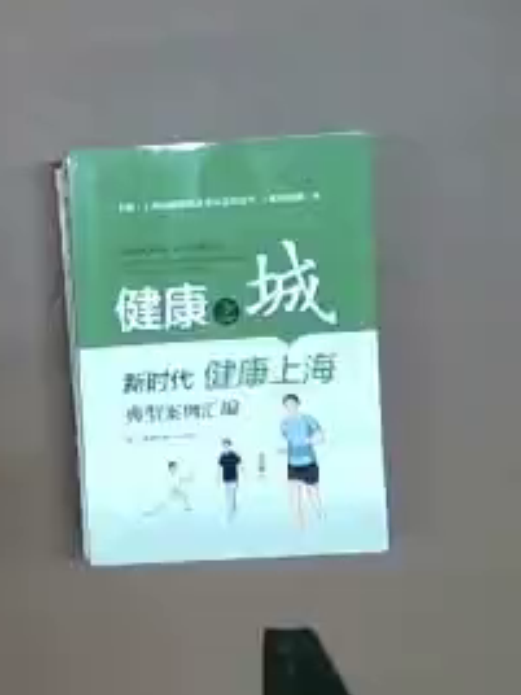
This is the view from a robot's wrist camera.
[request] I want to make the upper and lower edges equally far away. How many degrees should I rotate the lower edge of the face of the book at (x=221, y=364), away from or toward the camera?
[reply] Turn it toward the camera by 7 deg
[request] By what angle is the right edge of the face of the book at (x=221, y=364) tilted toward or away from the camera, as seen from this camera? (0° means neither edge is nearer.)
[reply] Away by 11 deg
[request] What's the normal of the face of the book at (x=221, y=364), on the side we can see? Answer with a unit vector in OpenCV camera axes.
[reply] [0.22, 0.10, -0.97]
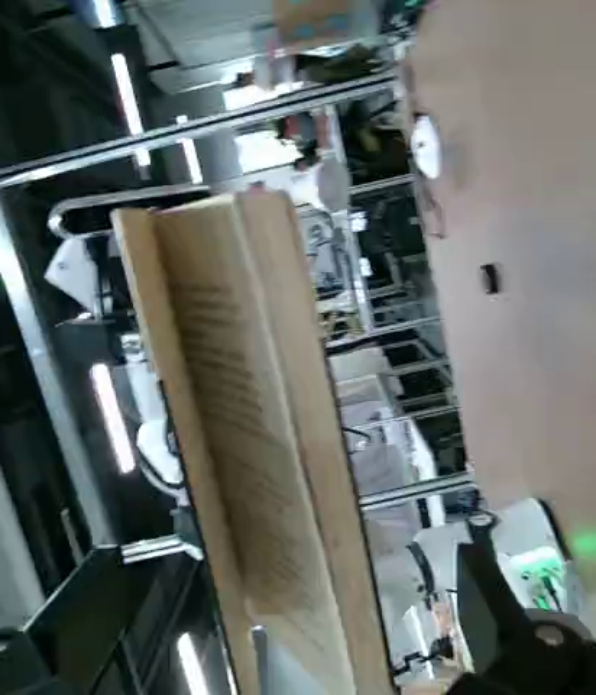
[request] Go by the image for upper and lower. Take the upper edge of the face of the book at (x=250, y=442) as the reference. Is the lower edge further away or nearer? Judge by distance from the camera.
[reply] Further away
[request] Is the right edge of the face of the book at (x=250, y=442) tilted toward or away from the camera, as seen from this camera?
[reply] Toward
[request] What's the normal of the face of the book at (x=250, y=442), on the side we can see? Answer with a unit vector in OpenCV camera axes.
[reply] [-0.74, 0.23, -0.63]
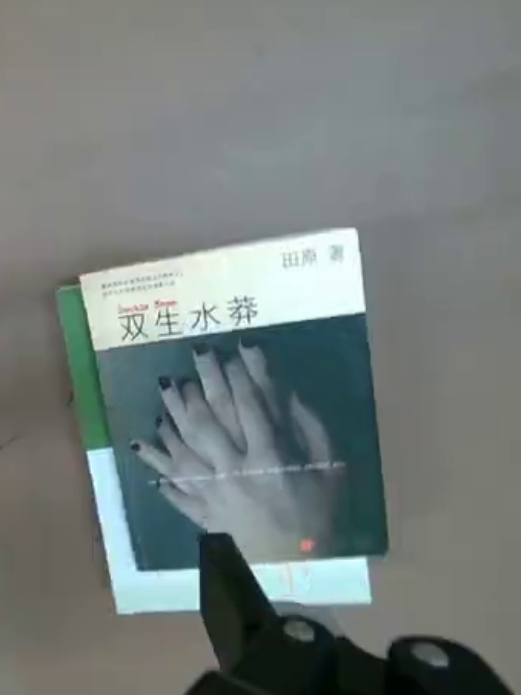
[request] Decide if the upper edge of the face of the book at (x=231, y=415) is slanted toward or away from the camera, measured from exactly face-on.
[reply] Toward
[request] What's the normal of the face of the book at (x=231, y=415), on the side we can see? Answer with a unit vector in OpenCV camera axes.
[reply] [0.11, 0.24, -0.96]
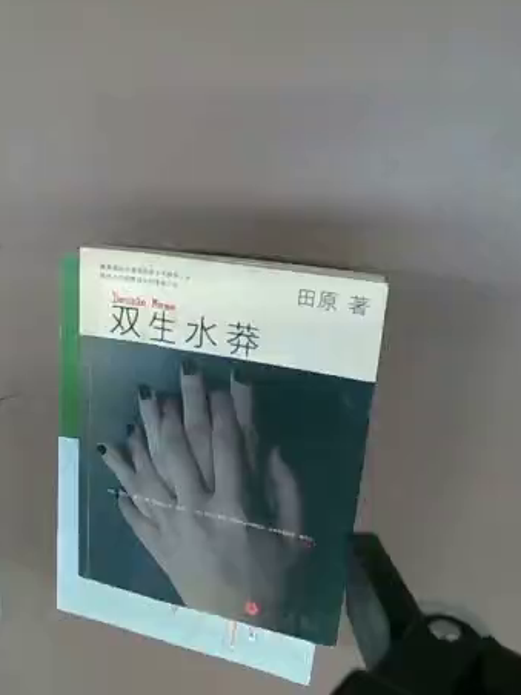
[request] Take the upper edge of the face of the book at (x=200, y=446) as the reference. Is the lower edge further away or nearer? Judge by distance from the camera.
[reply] Further away
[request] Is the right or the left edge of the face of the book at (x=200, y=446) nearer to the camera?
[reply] Right
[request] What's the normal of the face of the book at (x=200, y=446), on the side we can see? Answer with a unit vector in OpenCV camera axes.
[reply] [-0.24, 0.25, -0.94]
